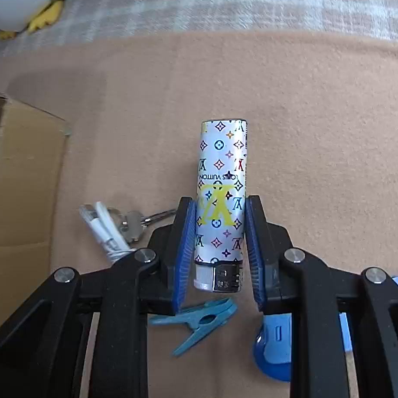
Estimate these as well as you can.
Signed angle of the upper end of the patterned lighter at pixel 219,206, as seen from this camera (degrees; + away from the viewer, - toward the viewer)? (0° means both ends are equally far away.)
2

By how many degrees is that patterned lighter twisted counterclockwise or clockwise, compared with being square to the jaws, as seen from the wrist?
3 degrees CW.

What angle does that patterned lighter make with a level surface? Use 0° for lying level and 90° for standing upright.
3 degrees.

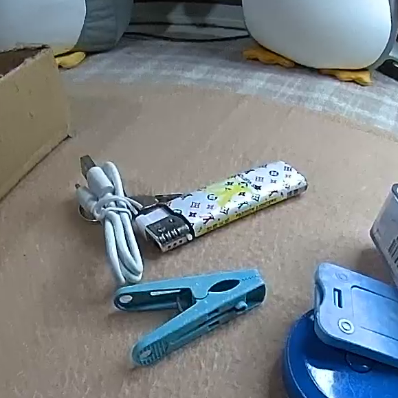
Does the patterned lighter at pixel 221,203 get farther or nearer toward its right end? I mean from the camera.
Farther.

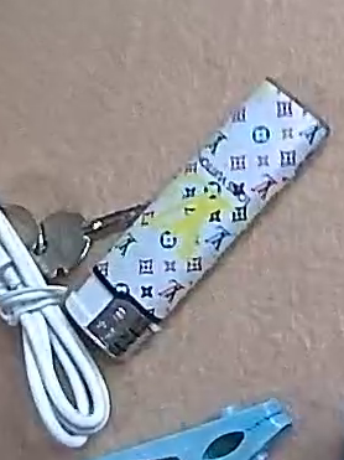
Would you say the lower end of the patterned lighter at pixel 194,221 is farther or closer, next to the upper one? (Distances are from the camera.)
Farther.

